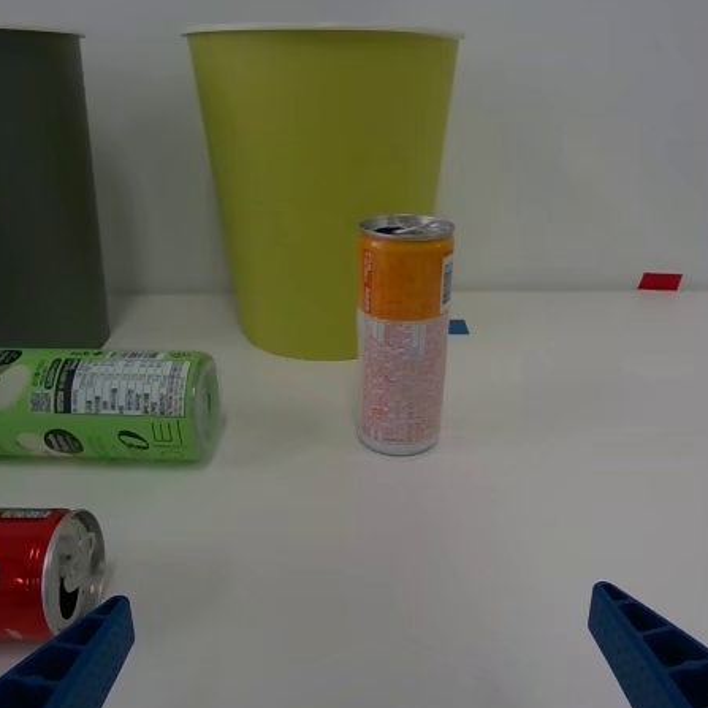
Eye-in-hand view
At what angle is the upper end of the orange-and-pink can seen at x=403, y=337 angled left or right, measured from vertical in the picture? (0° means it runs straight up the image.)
Right by 3 deg.
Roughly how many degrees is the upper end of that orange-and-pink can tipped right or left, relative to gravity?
Right by 1 deg.
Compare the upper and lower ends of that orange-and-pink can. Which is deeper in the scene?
The lower end.
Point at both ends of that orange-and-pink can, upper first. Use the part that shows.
x=410, y=214 and x=396, y=454
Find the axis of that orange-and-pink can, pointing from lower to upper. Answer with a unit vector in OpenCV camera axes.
[0.01, -0.91, -0.41]
